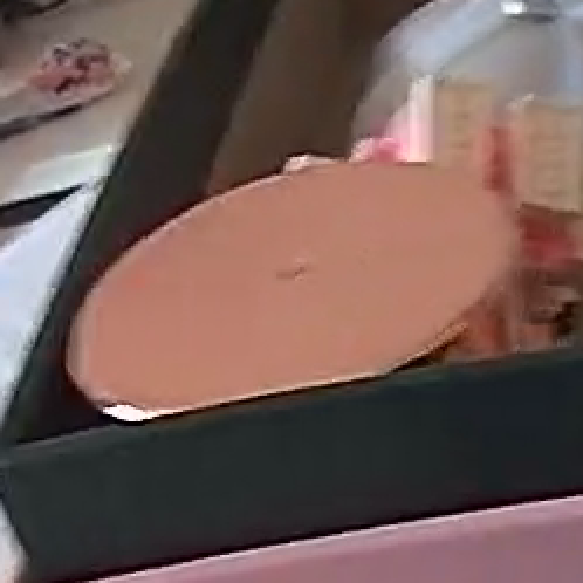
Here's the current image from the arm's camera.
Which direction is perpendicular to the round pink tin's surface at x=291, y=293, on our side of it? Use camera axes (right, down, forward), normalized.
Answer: [-0.25, -0.80, -0.55]
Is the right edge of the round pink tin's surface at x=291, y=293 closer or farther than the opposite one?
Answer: Closer
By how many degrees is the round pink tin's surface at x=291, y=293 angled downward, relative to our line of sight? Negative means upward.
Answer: -56
